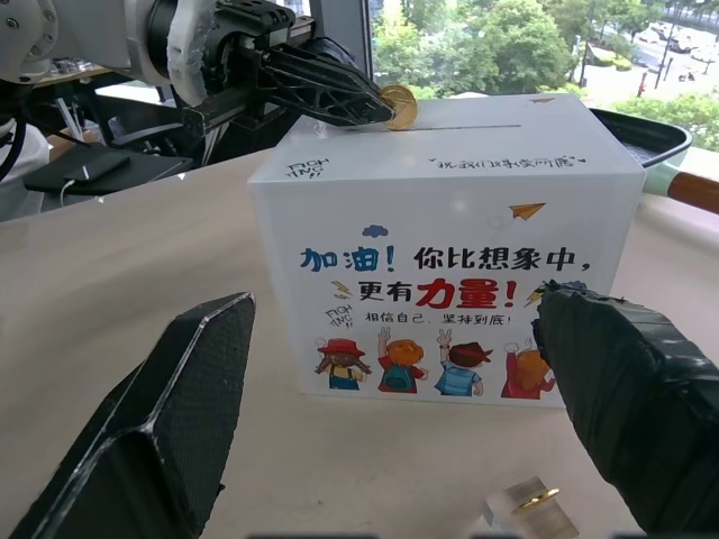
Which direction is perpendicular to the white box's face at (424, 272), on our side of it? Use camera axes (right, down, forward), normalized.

(-0.16, 0.55, -0.82)

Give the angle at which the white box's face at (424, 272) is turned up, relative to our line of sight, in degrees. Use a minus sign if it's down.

-34

